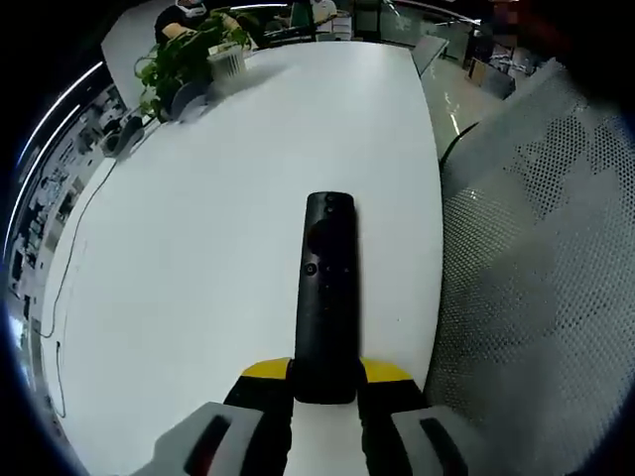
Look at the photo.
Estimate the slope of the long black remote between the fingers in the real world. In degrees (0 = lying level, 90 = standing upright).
1 deg.
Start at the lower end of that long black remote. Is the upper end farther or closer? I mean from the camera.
Farther.
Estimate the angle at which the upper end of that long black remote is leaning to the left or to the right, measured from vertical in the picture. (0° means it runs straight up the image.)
2 deg right.
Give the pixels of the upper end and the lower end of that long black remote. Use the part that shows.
<330, 191> and <324, 403>
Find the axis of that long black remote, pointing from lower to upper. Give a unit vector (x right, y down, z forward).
(0.05, -0.88, 0.47)
